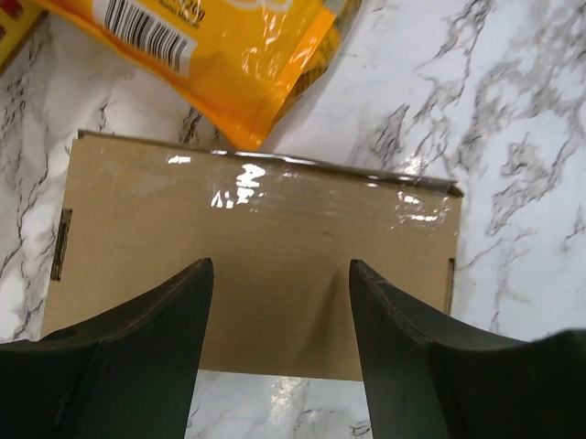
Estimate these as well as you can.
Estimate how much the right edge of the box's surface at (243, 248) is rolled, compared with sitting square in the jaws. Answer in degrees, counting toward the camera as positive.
-9
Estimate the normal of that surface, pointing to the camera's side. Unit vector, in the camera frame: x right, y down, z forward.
x=0.14, y=-0.06, z=-0.99
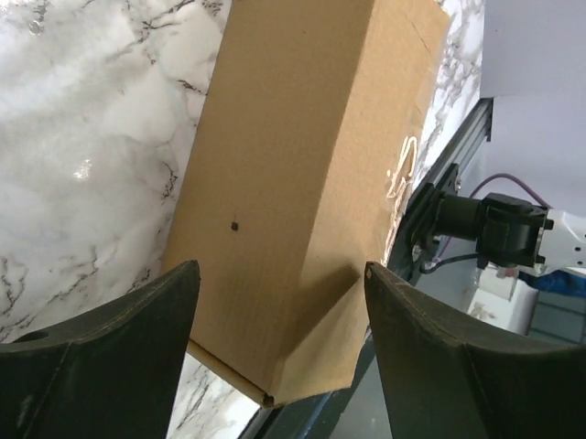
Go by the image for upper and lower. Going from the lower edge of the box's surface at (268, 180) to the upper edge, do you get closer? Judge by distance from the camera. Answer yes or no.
no
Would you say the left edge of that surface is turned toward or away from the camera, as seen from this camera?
away
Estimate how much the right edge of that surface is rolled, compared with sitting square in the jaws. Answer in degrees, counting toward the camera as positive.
38
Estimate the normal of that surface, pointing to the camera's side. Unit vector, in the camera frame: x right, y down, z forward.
x=-0.62, y=-0.19, z=-0.76
